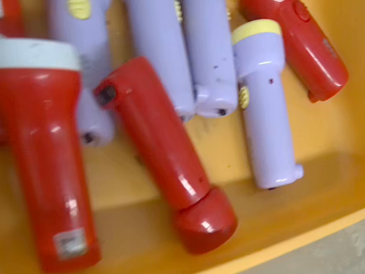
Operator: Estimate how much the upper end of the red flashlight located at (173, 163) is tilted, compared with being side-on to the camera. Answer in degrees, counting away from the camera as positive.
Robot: -8
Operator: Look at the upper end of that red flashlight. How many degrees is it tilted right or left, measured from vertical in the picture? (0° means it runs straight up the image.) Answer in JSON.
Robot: {"direction": "left", "degrees": 30}
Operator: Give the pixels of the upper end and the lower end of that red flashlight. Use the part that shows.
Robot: (119, 67) and (220, 245)
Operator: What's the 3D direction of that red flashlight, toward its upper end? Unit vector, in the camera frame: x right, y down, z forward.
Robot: x=-0.50, y=-0.86, z=-0.08
